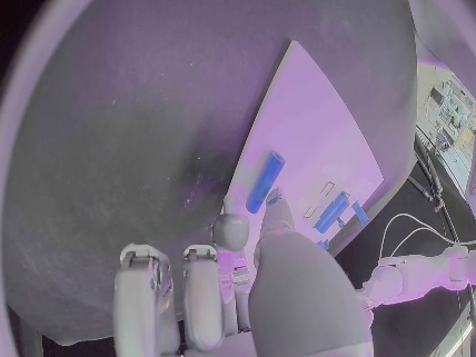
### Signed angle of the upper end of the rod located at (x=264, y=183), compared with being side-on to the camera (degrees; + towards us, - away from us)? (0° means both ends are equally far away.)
28

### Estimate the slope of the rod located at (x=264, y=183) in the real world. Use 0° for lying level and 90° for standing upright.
2°

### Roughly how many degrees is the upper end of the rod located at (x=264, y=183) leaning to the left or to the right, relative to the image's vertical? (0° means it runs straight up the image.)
Right by 28°

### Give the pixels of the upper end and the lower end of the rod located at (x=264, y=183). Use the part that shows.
(x=279, y=155) and (x=249, y=211)

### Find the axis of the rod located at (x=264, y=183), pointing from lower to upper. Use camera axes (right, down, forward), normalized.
x=0.39, y=-0.77, z=-0.51

